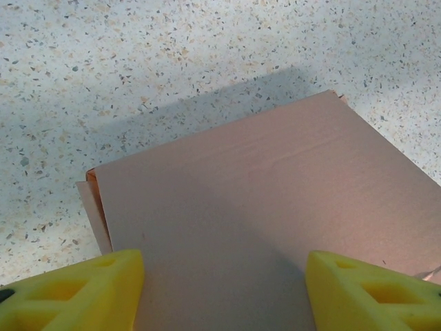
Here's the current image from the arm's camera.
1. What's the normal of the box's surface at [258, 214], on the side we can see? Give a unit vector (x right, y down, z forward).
x=0.02, y=-0.59, z=-0.80
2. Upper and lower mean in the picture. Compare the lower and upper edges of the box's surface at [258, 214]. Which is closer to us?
Lower
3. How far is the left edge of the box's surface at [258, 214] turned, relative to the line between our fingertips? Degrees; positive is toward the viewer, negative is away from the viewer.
2
